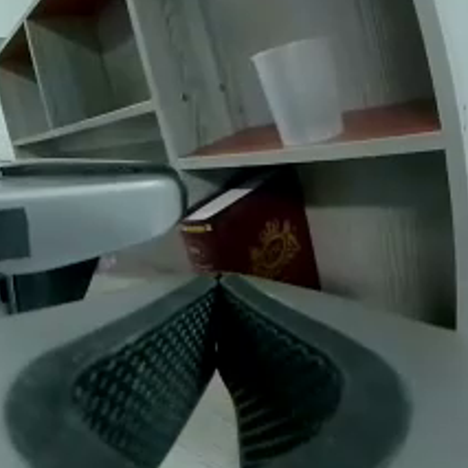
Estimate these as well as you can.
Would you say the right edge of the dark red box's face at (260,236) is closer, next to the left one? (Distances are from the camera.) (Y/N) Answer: N
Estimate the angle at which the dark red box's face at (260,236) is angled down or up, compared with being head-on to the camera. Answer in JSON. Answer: {"direction": "down", "degrees": 9}
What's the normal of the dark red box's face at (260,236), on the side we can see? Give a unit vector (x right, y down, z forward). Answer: x=0.72, y=0.10, z=-0.69
